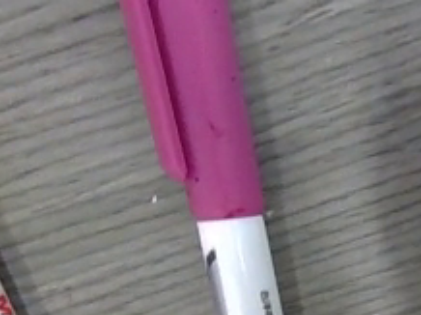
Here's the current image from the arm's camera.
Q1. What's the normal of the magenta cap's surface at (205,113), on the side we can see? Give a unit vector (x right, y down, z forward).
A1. [-0.06, -0.02, -1.00]

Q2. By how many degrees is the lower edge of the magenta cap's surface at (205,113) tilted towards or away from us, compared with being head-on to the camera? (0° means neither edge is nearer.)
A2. 4 deg towards

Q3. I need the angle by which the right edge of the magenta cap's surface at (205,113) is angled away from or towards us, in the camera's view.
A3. 3 deg towards

